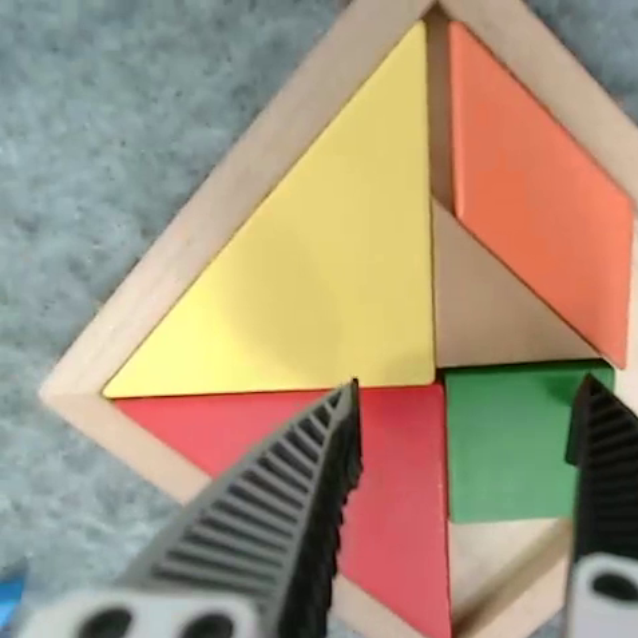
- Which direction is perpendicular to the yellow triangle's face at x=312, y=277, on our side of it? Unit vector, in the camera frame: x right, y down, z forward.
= (-0.17, 0.35, -0.92)
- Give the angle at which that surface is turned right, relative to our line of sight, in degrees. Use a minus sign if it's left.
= -11
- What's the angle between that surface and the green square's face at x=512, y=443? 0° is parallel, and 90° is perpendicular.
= 2°
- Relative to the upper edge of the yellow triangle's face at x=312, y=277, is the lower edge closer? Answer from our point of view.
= no
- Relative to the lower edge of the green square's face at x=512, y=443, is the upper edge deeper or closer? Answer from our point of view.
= closer
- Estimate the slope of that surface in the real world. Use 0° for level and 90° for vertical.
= 2°
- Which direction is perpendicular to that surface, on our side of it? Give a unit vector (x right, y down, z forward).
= (-0.15, 0.37, -0.92)
